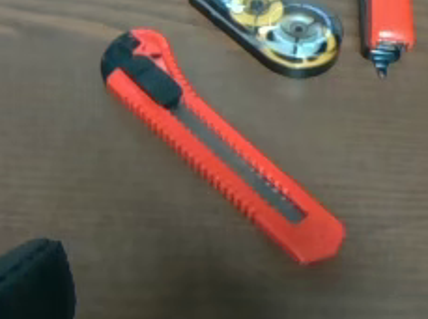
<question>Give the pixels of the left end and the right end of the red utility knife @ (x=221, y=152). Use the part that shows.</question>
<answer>(x=106, y=47) and (x=333, y=255)</answer>
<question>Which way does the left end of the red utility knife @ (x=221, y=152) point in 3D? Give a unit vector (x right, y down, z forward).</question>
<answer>(-0.67, -0.63, 0.40)</answer>
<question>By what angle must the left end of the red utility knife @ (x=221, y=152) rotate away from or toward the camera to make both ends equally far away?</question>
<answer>turn it toward the camera by 25°</answer>
